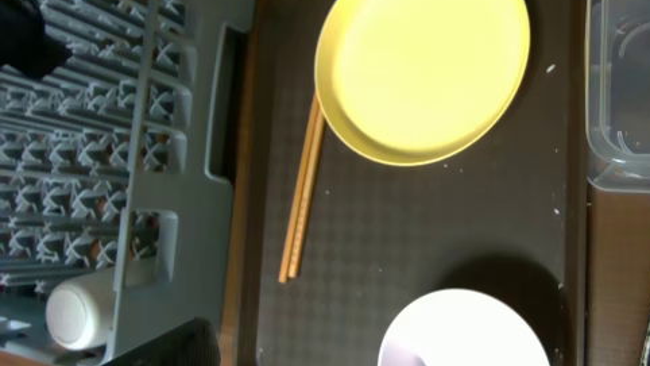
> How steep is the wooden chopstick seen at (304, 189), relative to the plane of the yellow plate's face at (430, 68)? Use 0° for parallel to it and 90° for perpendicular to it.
0°
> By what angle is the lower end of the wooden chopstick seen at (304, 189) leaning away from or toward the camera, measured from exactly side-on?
Away by 2°
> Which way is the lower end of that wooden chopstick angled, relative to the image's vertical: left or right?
Left
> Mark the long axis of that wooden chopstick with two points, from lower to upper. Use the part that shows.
(287, 283) and (321, 96)
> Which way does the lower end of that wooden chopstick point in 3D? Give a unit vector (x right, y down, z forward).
x=-0.18, y=0.98, z=0.00
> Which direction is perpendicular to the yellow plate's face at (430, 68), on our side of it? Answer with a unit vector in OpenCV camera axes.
x=-0.56, y=-0.11, z=-0.82
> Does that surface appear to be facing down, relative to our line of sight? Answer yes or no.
No
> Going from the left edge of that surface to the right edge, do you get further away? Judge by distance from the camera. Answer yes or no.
No
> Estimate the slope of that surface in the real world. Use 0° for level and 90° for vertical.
0°
